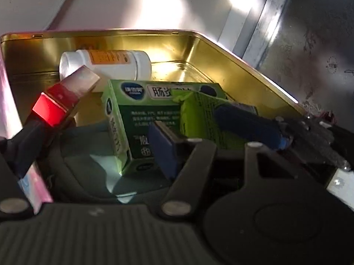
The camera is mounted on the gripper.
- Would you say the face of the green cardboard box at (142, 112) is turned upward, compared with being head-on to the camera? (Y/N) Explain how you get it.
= Normal (right, down, forward): (0.41, -0.56, -0.72)
Result: Y
